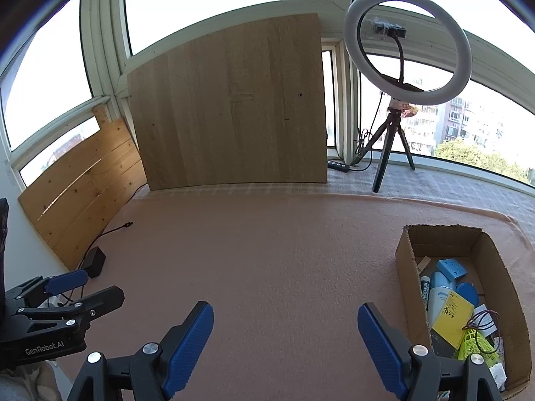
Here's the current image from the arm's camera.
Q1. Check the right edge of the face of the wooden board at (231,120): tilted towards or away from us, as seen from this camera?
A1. towards us

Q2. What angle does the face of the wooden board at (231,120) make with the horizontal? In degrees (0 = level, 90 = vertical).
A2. 79 deg

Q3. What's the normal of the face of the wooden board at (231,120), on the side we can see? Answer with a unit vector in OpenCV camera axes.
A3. (-0.27, 0.42, -0.87)

